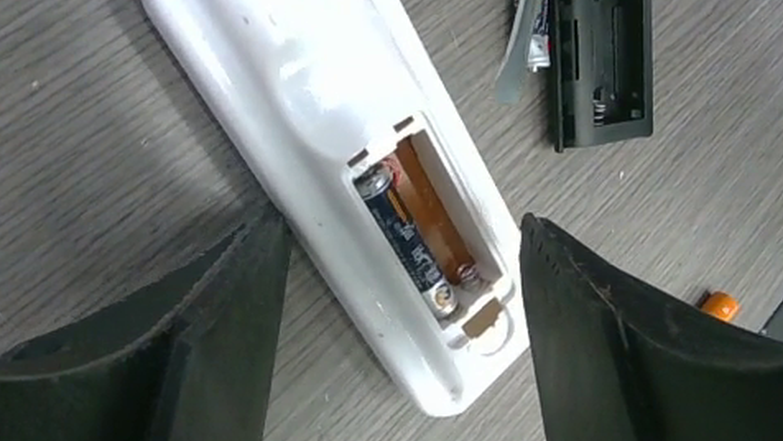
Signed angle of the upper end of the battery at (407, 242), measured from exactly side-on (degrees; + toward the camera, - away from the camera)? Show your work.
Ends: upper (366, 170); lower (450, 315)
Axis, lower to upper (right, down, forward): [-0.46, -0.79, -0.41]
Result: 27

